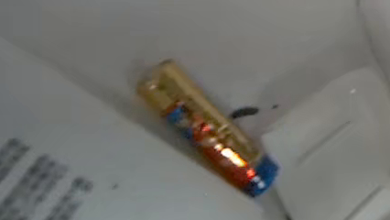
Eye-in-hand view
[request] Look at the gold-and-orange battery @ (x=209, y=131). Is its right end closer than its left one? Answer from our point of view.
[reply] no
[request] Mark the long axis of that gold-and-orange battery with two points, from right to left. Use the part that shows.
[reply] (x=267, y=188) and (x=150, y=72)
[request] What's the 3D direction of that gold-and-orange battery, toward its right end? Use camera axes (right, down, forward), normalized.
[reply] (0.69, 0.71, 0.15)
